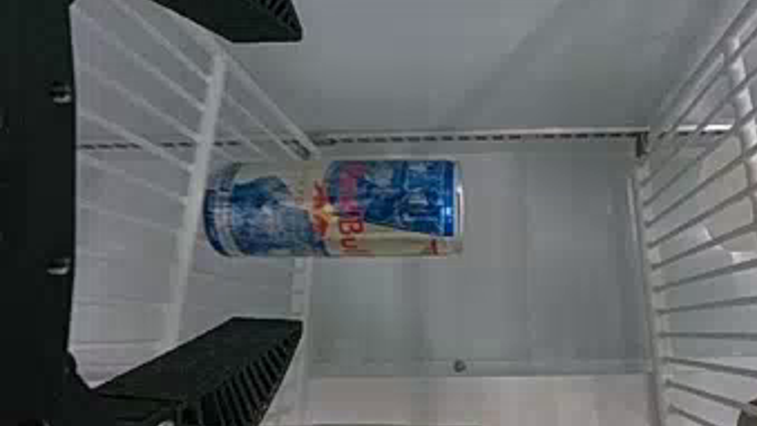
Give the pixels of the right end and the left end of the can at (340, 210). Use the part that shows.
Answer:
(461, 208) and (203, 213)
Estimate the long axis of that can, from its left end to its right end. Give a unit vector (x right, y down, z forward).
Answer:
[0.97, -0.01, -0.24]
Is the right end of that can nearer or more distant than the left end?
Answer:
Nearer
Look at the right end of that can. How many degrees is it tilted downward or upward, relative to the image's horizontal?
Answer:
1° upward
